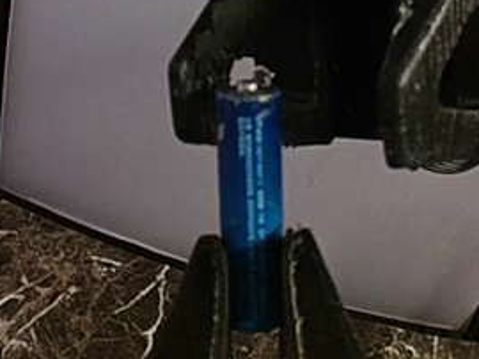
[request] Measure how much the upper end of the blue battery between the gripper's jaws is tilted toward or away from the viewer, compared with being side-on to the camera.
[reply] 18 deg toward the viewer.
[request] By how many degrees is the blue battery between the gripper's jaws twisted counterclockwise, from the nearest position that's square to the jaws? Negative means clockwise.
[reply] 1
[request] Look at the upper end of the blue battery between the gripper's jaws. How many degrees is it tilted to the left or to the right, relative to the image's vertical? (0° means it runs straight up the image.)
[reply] 1 deg to the left.
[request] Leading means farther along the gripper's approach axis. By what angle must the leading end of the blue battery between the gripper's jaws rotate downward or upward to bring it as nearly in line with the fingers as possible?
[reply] Turn it 59 deg downward.
